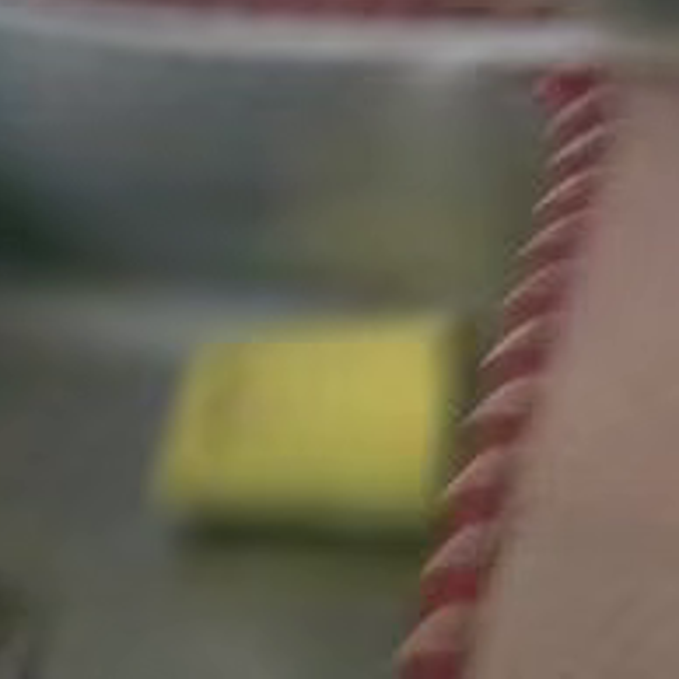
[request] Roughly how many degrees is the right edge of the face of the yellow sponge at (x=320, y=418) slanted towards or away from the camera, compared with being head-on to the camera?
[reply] towards by 15 deg
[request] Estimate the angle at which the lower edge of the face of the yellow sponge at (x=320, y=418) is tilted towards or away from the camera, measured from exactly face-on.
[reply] towards by 32 deg
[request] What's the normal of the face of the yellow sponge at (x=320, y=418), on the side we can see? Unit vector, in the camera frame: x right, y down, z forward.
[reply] x=-0.22, y=-0.56, z=-0.80
